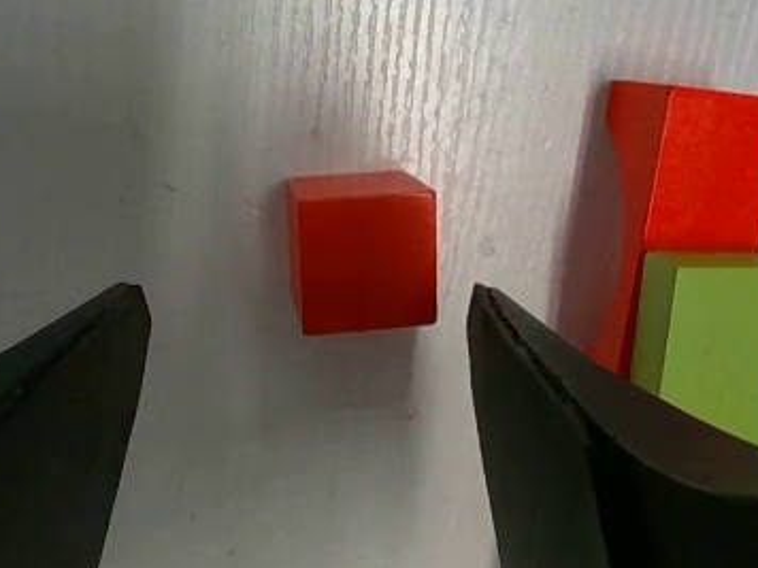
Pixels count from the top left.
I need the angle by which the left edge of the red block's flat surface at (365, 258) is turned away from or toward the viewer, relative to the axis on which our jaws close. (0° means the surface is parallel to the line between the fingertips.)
Toward the viewer by 9°
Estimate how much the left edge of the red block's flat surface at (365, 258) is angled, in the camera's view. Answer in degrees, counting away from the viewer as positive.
-11
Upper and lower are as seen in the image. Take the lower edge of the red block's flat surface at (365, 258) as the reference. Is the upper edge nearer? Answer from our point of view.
Yes
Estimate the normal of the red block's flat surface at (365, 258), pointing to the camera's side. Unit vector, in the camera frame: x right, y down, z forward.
x=0.20, y=0.28, z=-0.94
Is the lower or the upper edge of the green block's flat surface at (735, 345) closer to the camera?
The upper edge
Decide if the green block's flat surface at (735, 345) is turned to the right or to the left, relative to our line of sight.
To the right
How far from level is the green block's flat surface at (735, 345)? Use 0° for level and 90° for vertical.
3°
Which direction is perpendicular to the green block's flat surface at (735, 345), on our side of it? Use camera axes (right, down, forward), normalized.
x=0.14, y=0.25, z=-0.96
